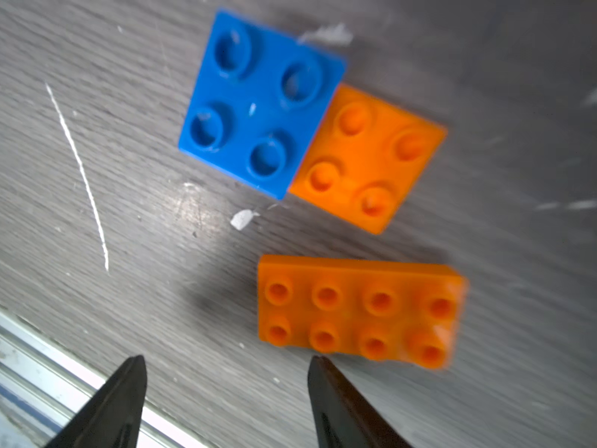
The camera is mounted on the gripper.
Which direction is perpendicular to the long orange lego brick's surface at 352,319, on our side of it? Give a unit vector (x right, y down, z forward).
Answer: x=0.01, y=0.20, z=-0.98
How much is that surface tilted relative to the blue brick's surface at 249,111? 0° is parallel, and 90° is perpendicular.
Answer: 5°.
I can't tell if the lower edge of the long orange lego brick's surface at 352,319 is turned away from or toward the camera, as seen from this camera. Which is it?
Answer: Away.
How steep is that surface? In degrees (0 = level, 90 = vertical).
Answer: 5°.
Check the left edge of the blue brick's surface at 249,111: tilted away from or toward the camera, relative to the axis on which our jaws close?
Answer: Away.
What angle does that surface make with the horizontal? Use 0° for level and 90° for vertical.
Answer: 6°.
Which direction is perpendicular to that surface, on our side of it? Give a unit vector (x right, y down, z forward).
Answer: x=0.07, y=0.25, z=-0.97
